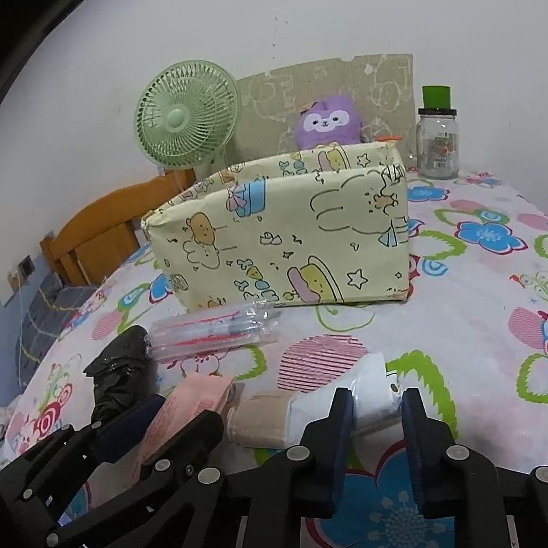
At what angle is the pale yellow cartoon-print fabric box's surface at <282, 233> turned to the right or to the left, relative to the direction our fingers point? 1 degree to the right.
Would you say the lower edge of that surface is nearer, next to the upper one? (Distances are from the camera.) No.
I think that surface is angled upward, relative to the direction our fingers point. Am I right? No.
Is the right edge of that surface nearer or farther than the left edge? Nearer.
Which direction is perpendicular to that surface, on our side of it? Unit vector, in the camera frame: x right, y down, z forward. (-0.26, 0.54, -0.80)
